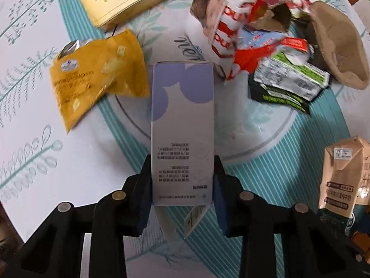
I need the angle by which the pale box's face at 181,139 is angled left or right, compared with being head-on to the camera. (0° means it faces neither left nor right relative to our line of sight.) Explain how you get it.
Normal (right, down, forward): x=0.04, y=0.01, z=-1.00
Result: right by 1 degree
